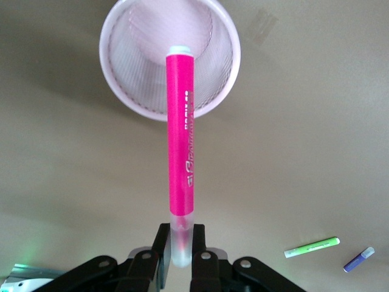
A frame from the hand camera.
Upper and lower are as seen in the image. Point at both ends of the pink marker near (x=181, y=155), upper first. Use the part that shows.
(x=180, y=45) and (x=181, y=266)
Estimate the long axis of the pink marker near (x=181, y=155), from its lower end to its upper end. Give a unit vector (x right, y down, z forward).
(0.01, -0.97, -0.25)
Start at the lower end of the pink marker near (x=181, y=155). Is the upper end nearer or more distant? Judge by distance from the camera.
Nearer.
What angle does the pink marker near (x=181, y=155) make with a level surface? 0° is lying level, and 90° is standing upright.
26°.
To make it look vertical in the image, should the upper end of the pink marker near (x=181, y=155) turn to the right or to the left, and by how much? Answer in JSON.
{"turn": "none", "degrees": 0}
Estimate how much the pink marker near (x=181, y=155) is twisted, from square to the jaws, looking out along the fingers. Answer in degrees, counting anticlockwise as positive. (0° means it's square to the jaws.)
-2
